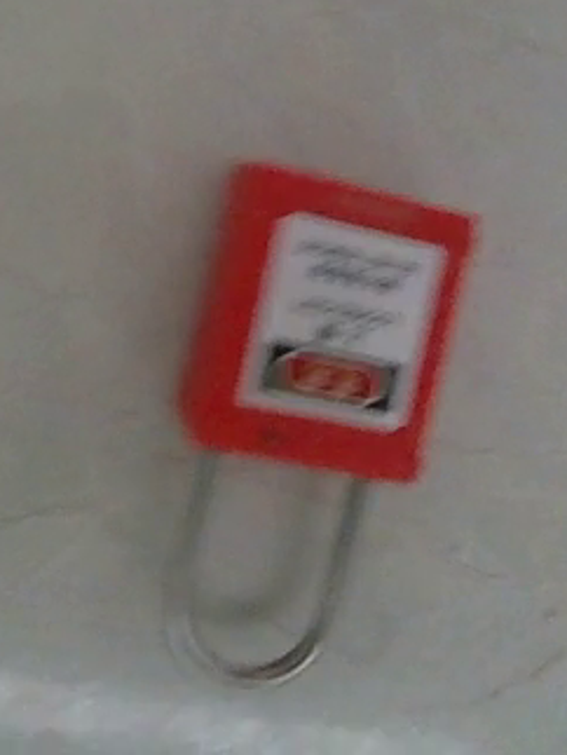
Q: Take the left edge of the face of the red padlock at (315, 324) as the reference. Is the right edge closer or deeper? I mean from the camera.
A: deeper
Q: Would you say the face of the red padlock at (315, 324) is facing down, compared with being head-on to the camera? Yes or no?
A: yes
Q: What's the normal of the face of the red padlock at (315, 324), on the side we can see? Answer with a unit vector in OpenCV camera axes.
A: [0.26, 0.20, -0.94]
